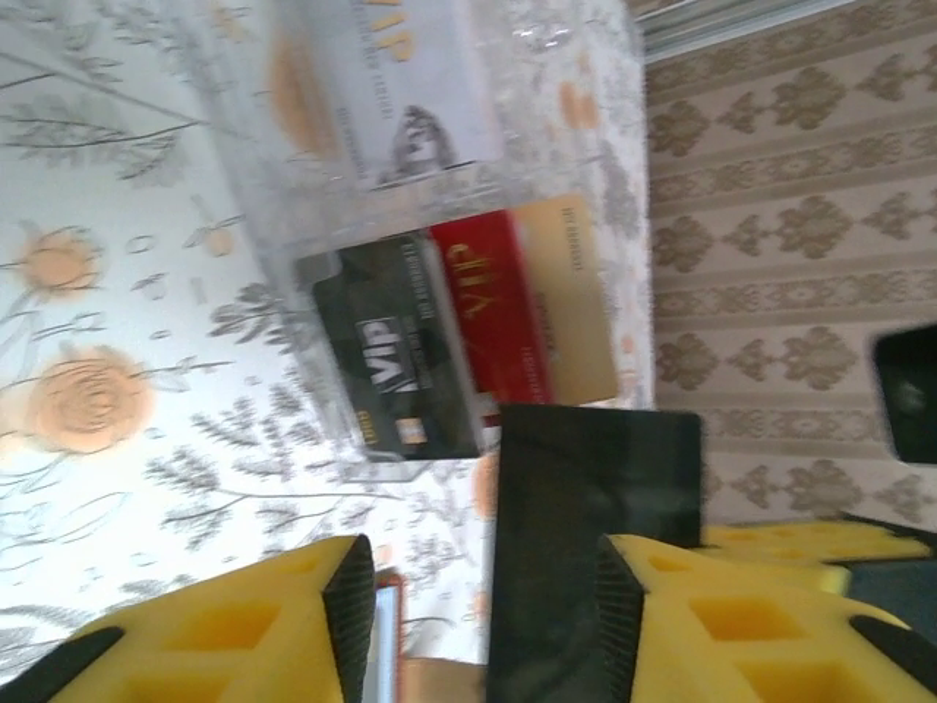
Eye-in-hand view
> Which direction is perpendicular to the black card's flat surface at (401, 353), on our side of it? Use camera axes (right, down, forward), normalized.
x=-0.32, y=0.39, z=-0.86
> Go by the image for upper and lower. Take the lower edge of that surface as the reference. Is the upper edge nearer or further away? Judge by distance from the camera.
nearer
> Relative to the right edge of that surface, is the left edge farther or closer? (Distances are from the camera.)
farther
